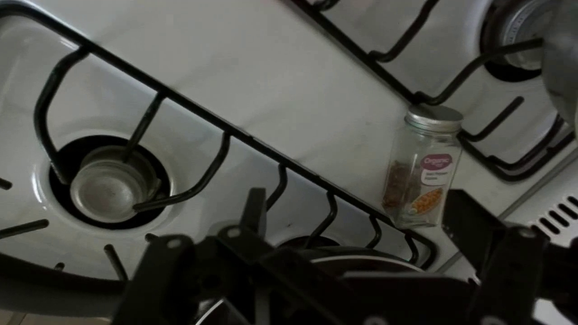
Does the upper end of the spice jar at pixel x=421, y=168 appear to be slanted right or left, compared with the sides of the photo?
right
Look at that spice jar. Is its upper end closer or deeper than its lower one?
closer
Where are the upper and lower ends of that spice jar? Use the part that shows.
x=435, y=105 and x=408, y=230
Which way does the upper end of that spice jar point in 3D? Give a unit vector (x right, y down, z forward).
x=0.02, y=-0.90, z=-0.43
